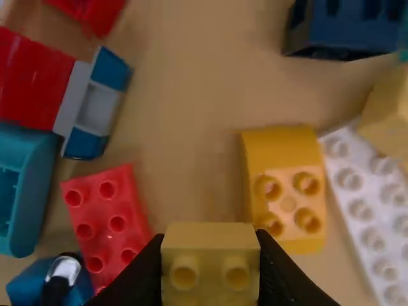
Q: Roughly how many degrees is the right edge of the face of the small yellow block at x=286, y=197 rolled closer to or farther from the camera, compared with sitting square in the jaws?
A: Farther from the camera by 2 degrees.
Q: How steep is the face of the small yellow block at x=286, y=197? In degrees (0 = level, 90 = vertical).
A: 7 degrees.
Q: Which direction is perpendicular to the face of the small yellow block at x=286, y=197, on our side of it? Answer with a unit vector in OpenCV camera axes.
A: (0.02, 0.02, -1.00)
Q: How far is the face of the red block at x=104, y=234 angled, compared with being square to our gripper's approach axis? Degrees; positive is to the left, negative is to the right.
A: 0
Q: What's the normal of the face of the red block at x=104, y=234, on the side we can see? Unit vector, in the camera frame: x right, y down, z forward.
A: (-0.02, 0.07, -1.00)
